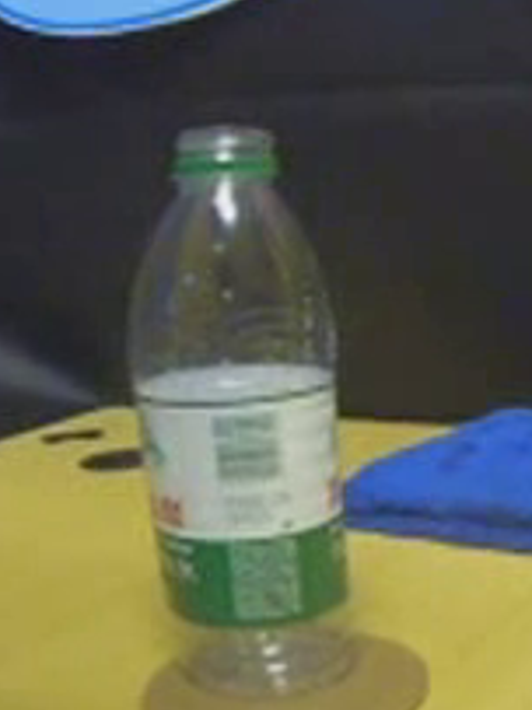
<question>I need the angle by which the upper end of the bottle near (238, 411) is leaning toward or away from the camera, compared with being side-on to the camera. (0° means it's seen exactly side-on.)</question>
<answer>6° toward the camera</answer>
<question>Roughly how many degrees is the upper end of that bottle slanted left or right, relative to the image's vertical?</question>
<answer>8° left</answer>
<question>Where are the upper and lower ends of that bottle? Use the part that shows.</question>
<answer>(206, 127) and (287, 693)</answer>
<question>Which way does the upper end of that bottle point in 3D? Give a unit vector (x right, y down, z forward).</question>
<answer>[-0.12, -0.99, -0.05]</answer>
